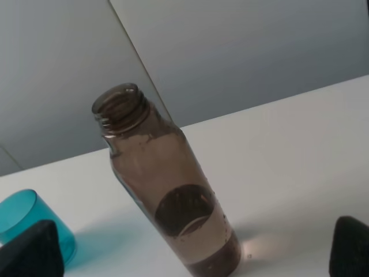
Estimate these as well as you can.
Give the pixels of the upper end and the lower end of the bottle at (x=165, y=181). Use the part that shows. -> (x=108, y=90) and (x=226, y=276)
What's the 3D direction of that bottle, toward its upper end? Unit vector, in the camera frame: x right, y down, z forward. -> [-0.43, -0.77, -0.47]
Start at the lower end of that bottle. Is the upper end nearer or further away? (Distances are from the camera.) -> nearer
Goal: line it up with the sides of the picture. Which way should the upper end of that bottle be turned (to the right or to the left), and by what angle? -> turn it right by 32 degrees
